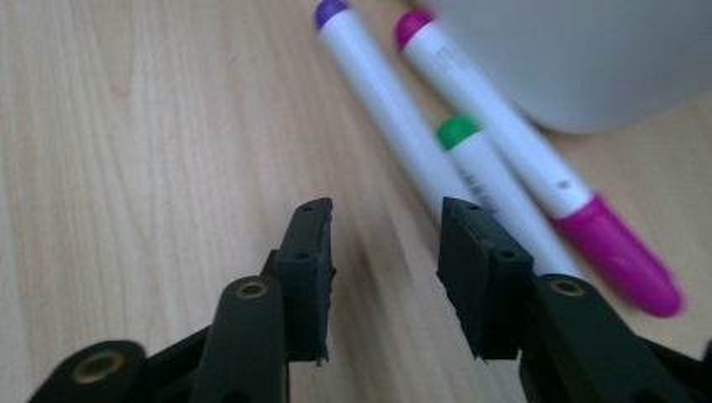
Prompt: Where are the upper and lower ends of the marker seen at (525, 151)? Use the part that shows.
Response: (402, 17) and (673, 314)

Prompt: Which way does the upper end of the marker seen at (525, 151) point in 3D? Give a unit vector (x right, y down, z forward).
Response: (-0.65, -0.75, 0.06)

